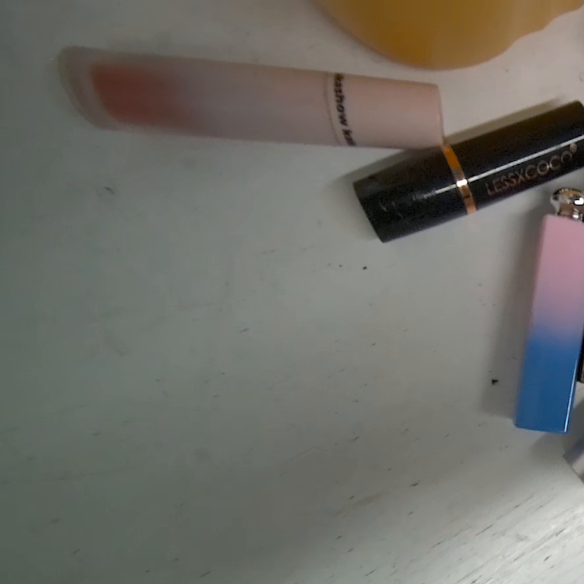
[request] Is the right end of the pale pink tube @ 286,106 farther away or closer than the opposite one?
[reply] Closer.
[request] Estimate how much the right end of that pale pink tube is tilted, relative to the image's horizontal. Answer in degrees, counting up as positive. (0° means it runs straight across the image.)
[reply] -5
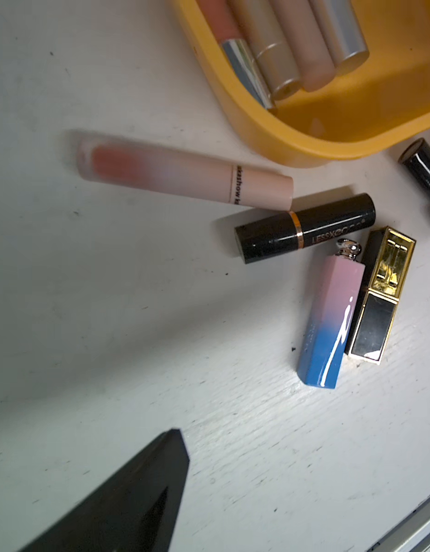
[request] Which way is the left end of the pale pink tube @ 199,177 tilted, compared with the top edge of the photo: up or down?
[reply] Up.
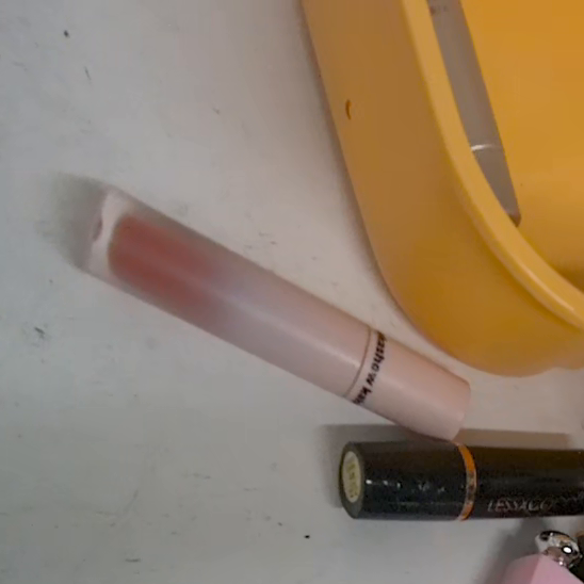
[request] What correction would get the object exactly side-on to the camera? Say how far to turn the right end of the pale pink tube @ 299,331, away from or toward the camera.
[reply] Turn it toward the camera by 5 degrees.
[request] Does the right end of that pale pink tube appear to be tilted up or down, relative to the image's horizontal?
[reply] Down.
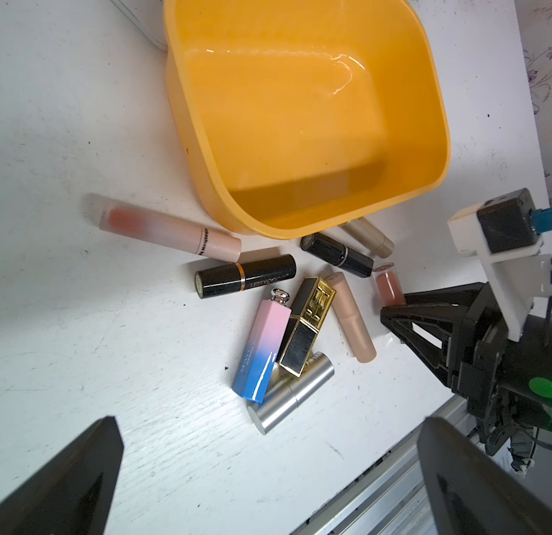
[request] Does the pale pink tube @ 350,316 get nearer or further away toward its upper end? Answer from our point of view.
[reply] Nearer.
